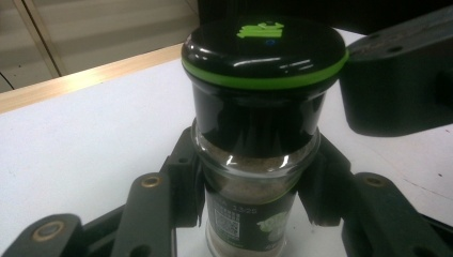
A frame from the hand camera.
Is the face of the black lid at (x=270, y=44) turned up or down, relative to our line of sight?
Up
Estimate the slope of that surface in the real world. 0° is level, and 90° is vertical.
3°
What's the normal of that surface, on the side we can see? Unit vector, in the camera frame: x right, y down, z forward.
(-0.01, -0.75, -0.66)
